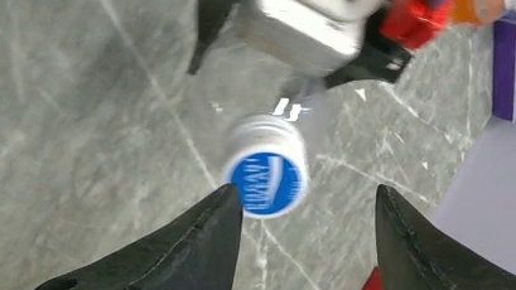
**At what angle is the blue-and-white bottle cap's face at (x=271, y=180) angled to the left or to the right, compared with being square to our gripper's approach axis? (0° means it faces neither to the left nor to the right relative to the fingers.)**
13° right

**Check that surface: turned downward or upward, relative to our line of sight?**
down

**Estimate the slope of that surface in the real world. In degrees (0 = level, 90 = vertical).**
29°

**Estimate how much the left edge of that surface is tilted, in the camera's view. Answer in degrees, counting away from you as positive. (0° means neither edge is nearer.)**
-7

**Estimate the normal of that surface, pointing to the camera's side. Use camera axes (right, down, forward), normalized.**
[0.09, 0.44, -0.89]

